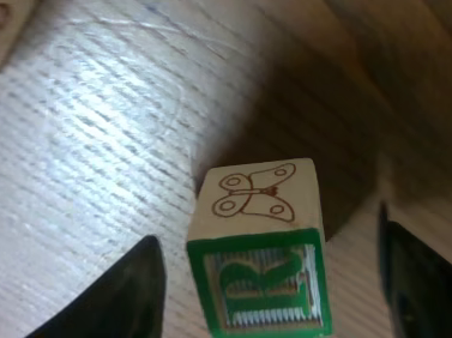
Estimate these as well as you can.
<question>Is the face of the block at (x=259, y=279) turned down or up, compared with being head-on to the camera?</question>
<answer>Down</answer>
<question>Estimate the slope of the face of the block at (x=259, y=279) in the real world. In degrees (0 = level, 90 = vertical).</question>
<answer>1°</answer>
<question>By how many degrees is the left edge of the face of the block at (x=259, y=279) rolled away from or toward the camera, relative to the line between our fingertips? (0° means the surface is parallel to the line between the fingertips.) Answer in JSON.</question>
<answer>{"direction": "away", "degrees": 2}</answer>
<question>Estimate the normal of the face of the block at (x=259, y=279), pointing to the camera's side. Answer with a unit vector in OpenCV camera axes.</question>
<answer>(-0.13, 0.45, -0.88)</answer>
